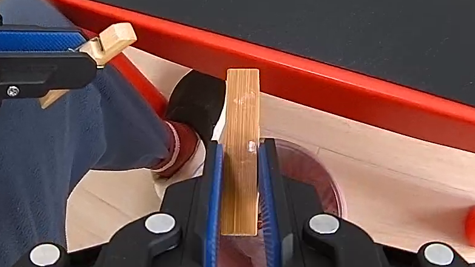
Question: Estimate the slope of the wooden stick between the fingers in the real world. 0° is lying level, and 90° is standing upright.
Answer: 0 degrees.

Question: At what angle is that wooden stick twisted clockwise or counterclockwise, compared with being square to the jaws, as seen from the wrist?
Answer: CW by 3 degrees.

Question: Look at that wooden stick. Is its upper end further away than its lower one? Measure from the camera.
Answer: Yep.

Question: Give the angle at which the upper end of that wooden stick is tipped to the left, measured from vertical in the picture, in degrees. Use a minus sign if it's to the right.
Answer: -2

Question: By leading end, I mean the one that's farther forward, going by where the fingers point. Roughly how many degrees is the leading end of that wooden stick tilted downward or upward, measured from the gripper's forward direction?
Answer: Up by 47 degrees.

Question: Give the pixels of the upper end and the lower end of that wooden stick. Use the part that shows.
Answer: x=244, y=68 and x=238, y=235

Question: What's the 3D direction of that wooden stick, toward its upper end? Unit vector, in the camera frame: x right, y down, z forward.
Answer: (0.04, -0.95, 0.30)

